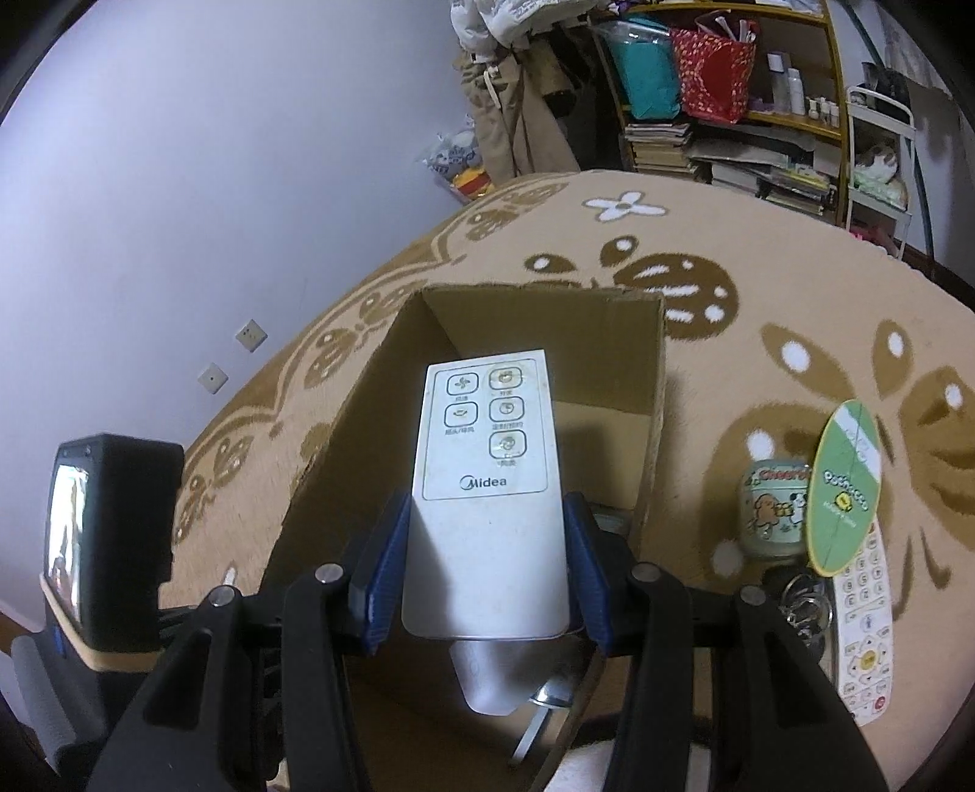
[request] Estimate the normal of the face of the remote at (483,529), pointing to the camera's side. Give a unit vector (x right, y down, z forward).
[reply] (-0.18, -0.57, -0.80)
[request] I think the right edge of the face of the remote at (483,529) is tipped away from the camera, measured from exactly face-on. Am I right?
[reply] Nope.
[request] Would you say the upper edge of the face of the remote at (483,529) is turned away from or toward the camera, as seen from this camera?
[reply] Away.
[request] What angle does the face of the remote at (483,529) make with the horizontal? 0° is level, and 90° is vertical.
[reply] 10°.
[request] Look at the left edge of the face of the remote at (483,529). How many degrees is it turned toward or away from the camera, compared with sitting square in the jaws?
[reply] Away by 11°.
